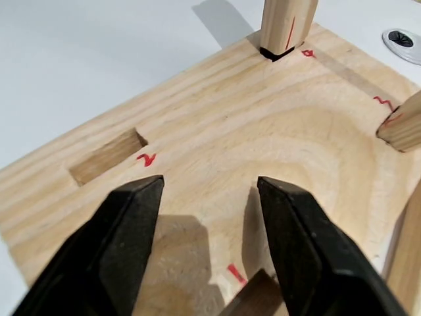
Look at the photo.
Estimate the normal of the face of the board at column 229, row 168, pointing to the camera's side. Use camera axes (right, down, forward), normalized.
x=0.02, y=-0.48, z=-0.88
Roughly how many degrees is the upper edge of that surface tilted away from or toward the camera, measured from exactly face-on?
26 degrees away
